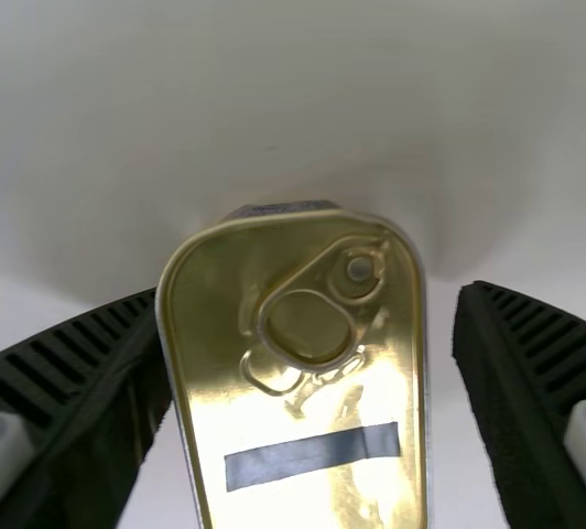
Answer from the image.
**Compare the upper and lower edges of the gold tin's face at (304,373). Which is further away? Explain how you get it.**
Normal (right, down, forward): [0.00, 0.12, -0.99]
Result: Lower.

